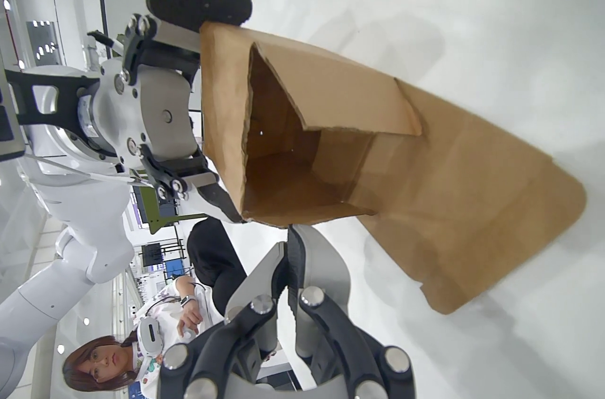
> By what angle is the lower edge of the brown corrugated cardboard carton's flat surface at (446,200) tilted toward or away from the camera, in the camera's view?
Away from the camera by 7 deg
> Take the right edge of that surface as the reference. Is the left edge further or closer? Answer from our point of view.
Further
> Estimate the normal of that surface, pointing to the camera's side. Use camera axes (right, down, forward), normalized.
[-0.83, 0.12, -0.55]
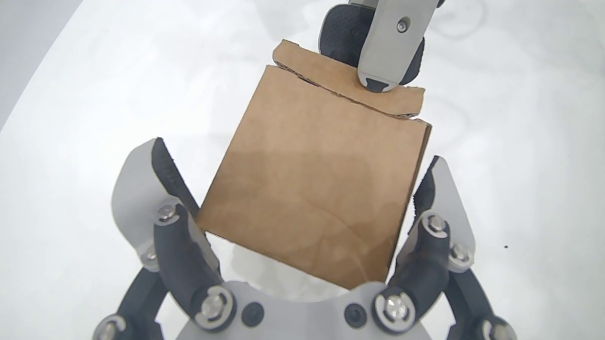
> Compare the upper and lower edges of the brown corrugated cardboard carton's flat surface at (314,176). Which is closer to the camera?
The lower edge
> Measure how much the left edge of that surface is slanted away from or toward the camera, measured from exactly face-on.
Toward the camera by 5 deg
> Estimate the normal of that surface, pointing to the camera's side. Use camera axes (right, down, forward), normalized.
[0.04, -0.22, -0.97]
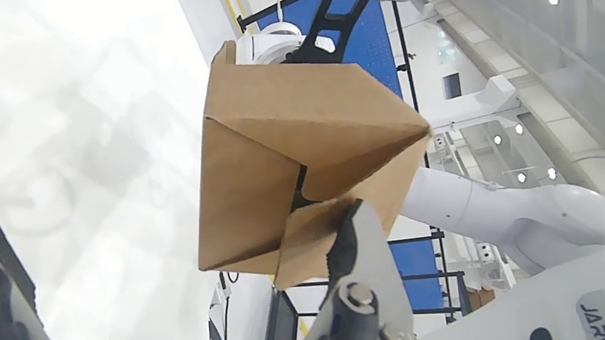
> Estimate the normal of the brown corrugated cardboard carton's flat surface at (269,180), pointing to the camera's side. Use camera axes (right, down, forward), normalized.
[0.12, 0.58, -0.80]
